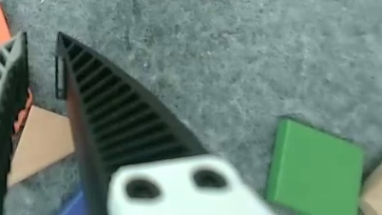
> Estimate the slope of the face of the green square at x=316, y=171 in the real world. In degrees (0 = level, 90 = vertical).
3°.
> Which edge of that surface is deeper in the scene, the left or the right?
The right edge.
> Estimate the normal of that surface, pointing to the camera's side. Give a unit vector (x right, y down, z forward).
[0.29, -0.13, -0.95]
